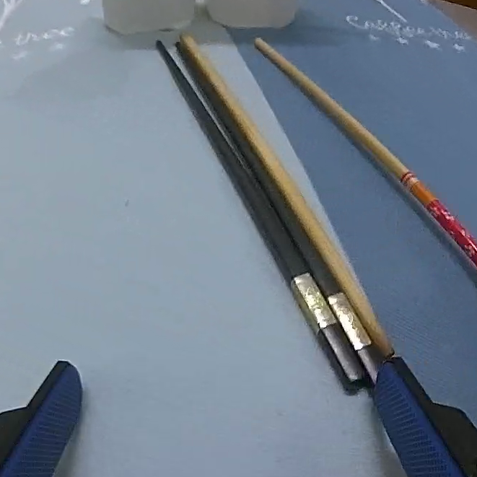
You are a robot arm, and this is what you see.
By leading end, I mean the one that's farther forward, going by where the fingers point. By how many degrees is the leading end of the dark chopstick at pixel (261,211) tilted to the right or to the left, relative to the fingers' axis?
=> Left by 24 deg
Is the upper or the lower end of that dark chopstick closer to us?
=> Lower
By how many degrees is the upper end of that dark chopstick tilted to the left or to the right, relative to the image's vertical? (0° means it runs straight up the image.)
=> Left by 31 deg
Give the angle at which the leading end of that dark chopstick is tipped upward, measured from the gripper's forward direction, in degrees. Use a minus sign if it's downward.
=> 34
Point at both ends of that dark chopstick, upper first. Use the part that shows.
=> (157,41) and (360,385)
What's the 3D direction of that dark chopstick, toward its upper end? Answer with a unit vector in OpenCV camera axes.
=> (-0.36, -0.71, 0.60)
